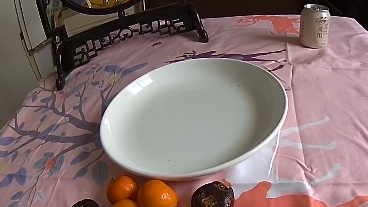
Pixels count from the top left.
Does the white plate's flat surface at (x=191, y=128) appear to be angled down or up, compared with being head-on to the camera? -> up
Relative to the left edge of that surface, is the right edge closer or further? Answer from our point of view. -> closer
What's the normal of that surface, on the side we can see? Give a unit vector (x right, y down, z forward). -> (-0.18, -0.81, -0.55)
